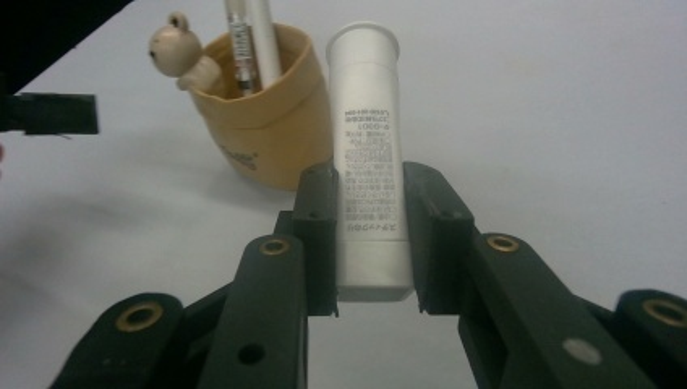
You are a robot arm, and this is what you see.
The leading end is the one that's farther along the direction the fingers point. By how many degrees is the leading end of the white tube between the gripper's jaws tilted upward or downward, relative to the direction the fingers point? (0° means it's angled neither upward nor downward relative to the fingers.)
45 degrees up
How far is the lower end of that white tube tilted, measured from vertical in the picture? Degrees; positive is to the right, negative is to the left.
3
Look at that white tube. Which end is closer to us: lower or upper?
Lower
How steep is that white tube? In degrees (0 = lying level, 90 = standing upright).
10 degrees
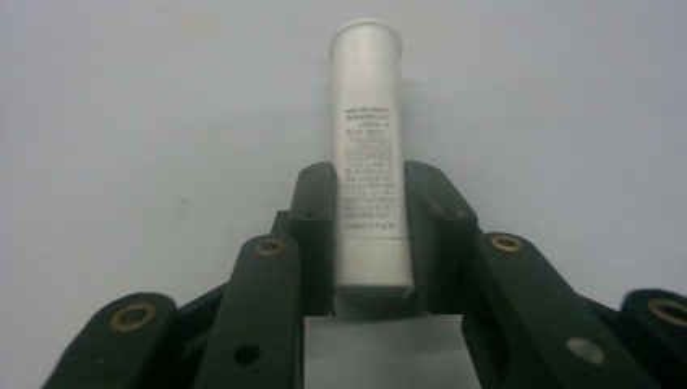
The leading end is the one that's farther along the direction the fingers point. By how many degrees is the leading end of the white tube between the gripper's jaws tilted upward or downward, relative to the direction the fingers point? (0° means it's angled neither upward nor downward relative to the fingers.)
54 degrees up
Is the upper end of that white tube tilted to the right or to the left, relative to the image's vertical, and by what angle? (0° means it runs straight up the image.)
3 degrees left
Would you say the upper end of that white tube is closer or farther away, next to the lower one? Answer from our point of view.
Farther away
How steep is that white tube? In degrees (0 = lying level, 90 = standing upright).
11 degrees
